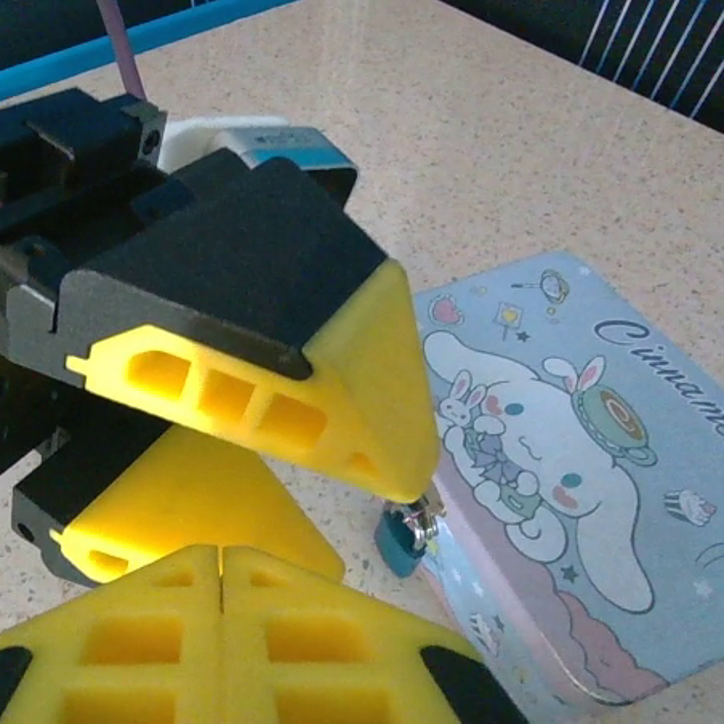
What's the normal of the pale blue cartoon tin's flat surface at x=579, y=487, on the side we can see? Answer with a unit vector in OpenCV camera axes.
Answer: (0.11, -0.60, -0.79)
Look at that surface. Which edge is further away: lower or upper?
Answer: upper
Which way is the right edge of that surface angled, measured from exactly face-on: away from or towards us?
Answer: away
